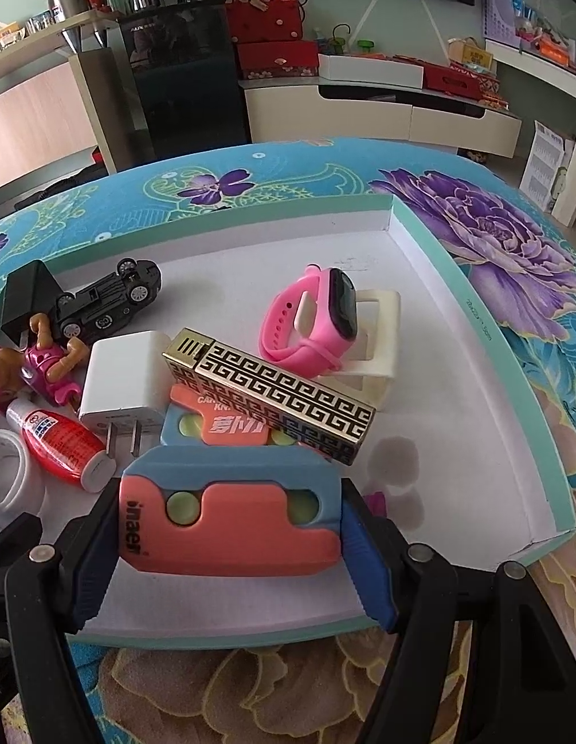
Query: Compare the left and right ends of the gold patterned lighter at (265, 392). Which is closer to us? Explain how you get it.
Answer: Ends: right (363, 440); left (167, 345)
Axis, left to right (right, down, forward): x=0.88, y=0.40, z=-0.25
Result: the right end
